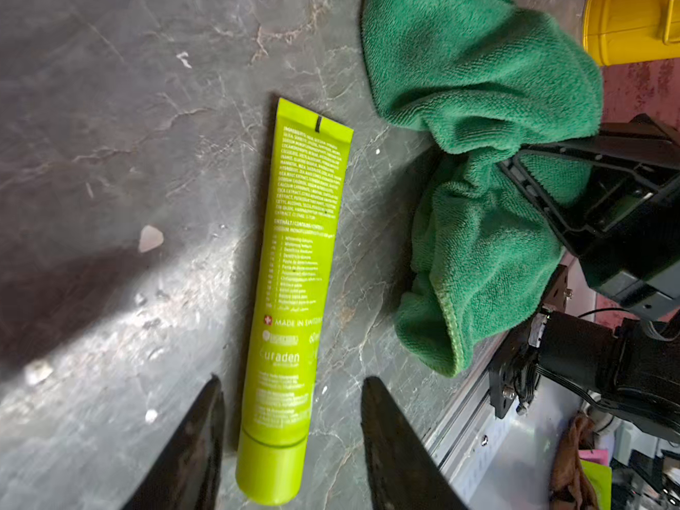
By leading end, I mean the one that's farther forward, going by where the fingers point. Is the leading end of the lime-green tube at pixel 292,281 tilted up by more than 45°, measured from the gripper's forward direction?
Yes

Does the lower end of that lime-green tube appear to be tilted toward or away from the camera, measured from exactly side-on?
Away

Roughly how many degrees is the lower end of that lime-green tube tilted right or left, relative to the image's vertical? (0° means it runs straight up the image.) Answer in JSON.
{"direction": "left", "degrees": 8}

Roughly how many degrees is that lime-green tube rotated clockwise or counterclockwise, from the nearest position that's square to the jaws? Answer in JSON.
{"direction": "clockwise", "degrees": 11}

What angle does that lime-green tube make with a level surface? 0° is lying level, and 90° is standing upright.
5°

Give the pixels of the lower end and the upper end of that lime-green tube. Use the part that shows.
260,503 and 318,104

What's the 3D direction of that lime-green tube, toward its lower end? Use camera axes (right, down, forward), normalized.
[-0.16, 0.99, 0.07]

